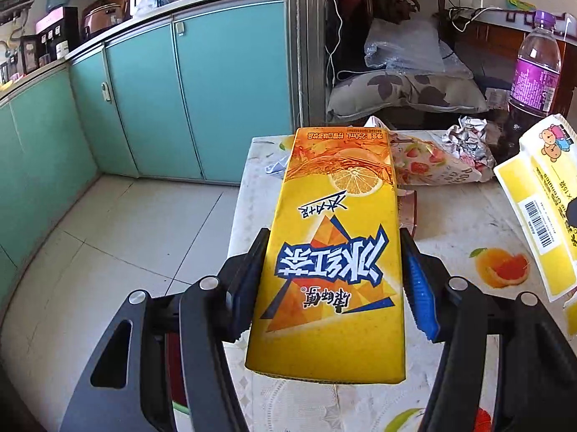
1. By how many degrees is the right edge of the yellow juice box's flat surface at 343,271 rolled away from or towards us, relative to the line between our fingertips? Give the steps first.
Normal (right, down, forward): x=-0.18, y=-0.59, z=-0.79
Line between the fingertips: x=0.99, y=0.02, z=-0.16
Result: Towards by 4 degrees.
